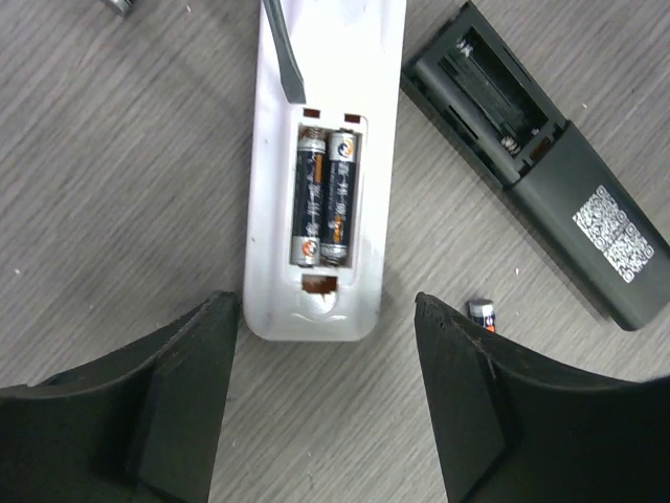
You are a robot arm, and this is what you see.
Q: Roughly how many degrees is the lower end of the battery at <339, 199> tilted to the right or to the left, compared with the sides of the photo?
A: 6° left
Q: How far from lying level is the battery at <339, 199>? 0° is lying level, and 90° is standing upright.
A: 3°
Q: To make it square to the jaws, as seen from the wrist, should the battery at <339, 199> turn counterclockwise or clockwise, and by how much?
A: turn it 8° CCW
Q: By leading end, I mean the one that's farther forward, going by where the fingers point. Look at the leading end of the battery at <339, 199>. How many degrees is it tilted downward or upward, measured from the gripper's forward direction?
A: 48° up
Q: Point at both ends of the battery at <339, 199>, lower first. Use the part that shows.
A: <332, 264> and <346, 131>
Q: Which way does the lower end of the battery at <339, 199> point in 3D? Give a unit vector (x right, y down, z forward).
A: x=-0.10, y=0.98, z=0.14
